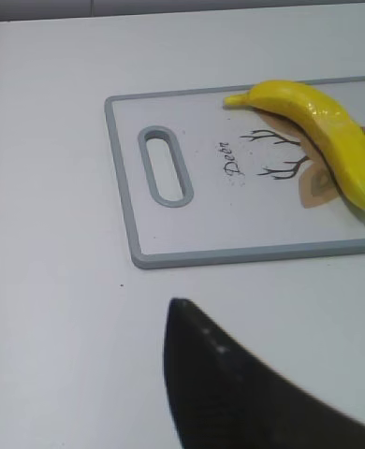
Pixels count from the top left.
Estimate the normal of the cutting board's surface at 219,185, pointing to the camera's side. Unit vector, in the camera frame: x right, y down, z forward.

[0.15, -0.61, -0.78]

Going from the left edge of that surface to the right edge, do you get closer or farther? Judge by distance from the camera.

farther

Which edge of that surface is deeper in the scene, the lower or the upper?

upper

